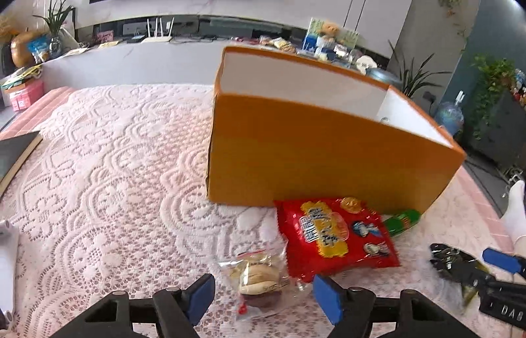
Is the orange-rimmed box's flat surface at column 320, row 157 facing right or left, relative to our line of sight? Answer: Right.
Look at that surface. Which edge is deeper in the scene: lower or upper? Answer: The lower edge.
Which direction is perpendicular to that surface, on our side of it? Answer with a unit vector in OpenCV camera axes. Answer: (0.10, 0.62, -0.77)
